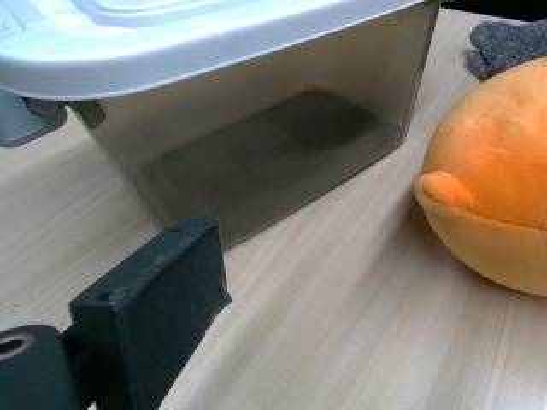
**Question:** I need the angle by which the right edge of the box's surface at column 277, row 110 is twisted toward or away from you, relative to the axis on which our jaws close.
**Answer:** 42 degrees away from me

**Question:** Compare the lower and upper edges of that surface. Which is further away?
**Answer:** the lower edge

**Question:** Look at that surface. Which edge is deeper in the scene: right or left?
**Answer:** the right edge

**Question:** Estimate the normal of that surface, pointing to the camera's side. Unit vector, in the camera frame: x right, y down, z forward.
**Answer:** x=0.54, y=0.59, z=-0.60

